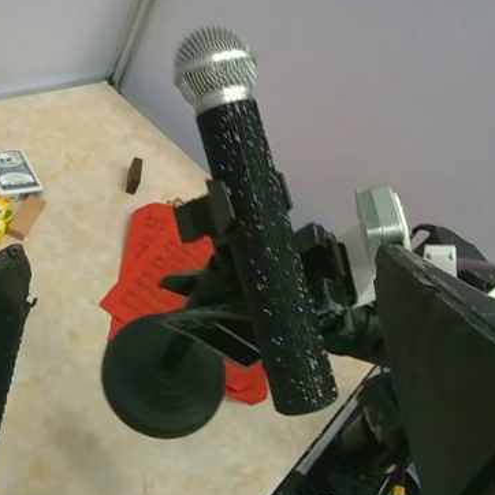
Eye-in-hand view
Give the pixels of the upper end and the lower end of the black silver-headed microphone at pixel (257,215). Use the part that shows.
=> (207,27) and (308,412)
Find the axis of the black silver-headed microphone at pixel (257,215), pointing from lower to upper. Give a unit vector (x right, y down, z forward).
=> (-0.25, -0.97, -0.06)
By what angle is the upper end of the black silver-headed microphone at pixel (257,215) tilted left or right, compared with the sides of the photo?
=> 15° left
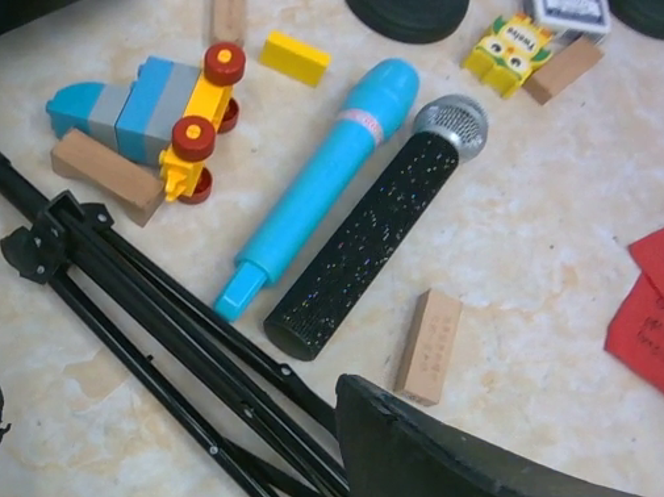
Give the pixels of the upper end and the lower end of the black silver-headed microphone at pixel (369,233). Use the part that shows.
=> (469,97) and (283,351)
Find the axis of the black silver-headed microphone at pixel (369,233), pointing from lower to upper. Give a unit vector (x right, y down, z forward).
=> (0.51, -0.70, 0.50)
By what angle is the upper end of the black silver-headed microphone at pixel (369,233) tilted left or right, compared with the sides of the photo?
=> 36° right
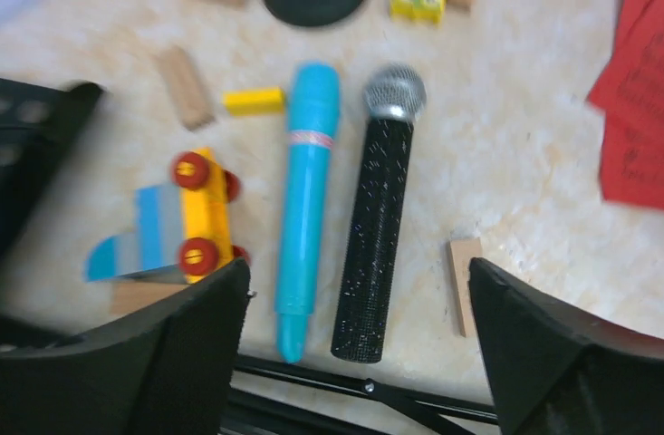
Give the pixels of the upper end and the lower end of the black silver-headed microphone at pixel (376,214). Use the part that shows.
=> (398,64) and (355,361)
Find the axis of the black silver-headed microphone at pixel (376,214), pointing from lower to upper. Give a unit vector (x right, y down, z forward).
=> (0.16, -0.98, 0.12)
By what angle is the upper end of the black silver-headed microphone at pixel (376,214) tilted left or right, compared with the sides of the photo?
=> 8° right
